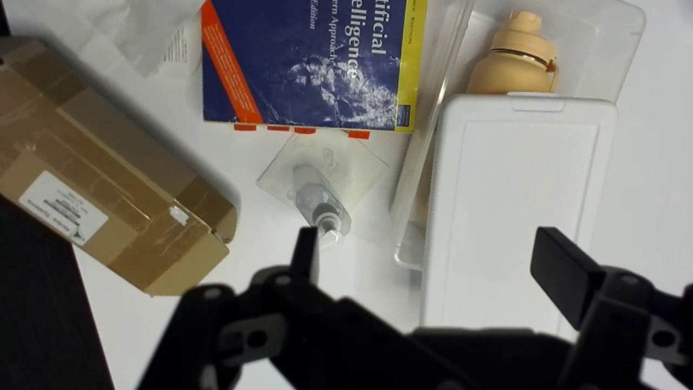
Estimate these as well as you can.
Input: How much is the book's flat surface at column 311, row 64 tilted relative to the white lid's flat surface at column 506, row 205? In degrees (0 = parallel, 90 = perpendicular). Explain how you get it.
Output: Normal (right, down, forward): x=0.19, y=0.25, z=-0.95
Other normal: x=0.16, y=0.26, z=-0.95
Result: 2°
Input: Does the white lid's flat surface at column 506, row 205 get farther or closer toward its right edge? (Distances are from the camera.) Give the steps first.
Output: Normal (right, down, forward): x=0.16, y=0.26, z=-0.95
Result: Farther
